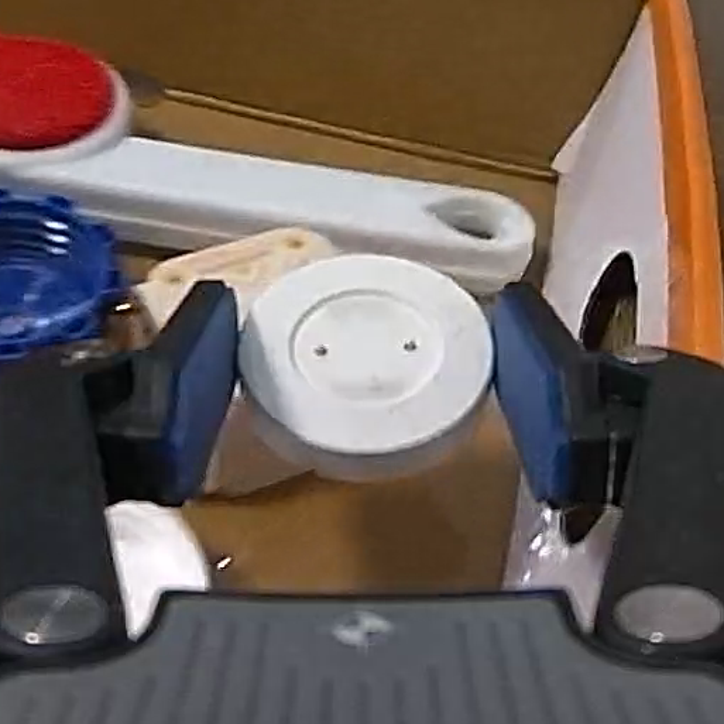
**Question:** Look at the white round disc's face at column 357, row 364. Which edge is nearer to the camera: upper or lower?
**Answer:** Lower.

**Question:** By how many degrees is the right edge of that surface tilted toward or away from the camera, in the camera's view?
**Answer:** Toward by 1°.

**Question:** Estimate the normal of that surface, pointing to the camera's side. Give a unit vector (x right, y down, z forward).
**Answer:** x=-0.01, y=-0.56, z=-0.83

